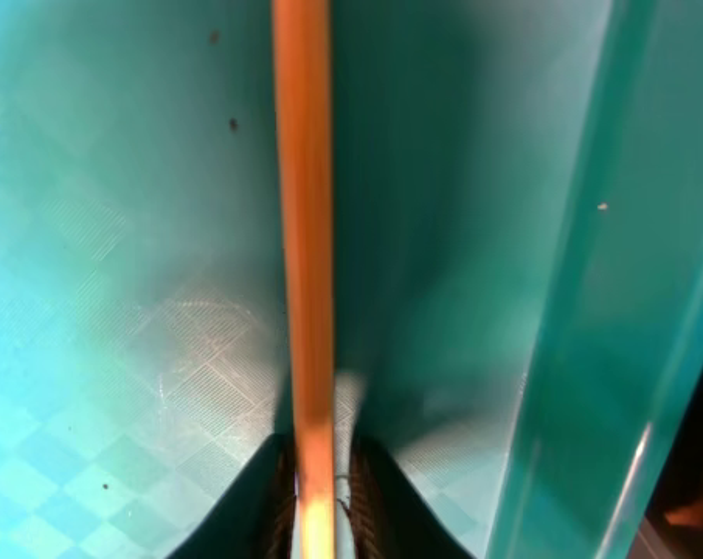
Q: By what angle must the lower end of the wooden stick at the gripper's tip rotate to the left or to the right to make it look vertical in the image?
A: turn it to the left by 2 degrees
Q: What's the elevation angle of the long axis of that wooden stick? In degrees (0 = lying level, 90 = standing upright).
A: 4 degrees
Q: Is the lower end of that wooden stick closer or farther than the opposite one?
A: farther
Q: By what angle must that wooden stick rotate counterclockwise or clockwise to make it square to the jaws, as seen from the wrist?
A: turn it clockwise by 2 degrees
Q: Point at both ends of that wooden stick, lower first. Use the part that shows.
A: x=318, y=558 and x=299, y=0
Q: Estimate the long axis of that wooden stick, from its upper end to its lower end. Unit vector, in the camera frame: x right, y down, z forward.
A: (0.00, 0.94, 0.34)
